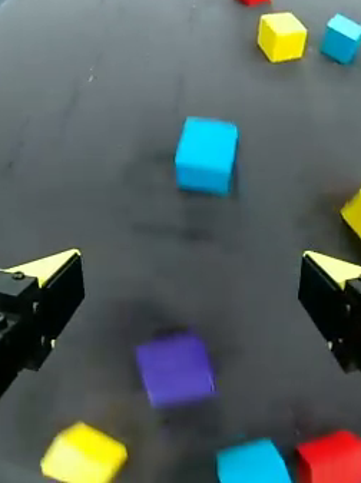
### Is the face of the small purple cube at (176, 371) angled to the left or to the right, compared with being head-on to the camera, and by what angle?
4 degrees to the left

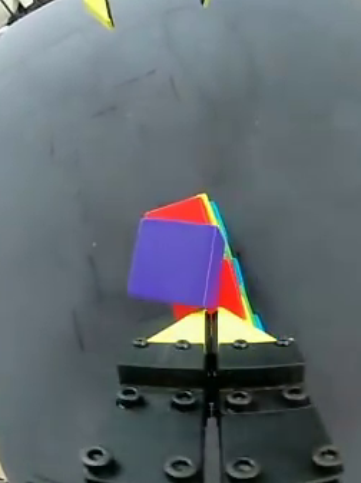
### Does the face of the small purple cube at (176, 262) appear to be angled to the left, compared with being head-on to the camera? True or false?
true

